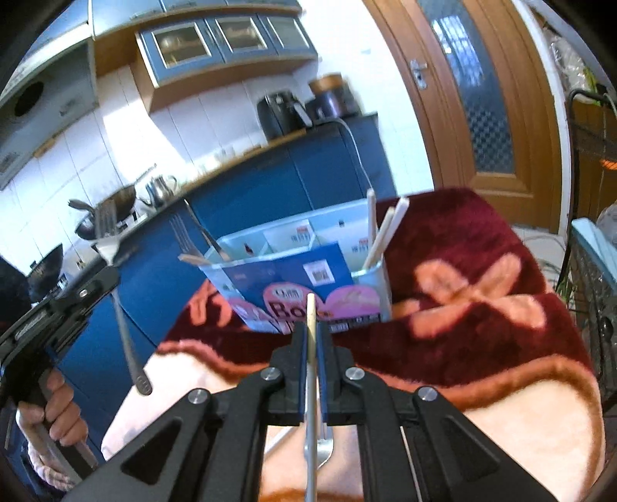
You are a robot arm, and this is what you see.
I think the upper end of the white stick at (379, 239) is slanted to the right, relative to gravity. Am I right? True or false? true
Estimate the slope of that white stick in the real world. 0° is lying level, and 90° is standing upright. 56°
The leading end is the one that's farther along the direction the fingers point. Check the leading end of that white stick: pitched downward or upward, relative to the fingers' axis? down
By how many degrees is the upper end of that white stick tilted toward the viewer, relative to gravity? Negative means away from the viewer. 15
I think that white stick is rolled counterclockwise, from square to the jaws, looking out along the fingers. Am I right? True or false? false
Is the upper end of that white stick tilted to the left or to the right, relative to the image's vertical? right
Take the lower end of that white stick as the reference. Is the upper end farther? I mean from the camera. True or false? false
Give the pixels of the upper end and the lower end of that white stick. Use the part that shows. (393, 207) and (364, 270)
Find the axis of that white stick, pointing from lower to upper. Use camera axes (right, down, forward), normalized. [0.14, -0.70, -0.70]
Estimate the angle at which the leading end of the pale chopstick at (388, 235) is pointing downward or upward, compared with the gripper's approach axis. down by 54°
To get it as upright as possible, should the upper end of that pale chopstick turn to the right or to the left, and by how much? turn it left by 34°
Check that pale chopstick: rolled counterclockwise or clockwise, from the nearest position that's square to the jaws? CW
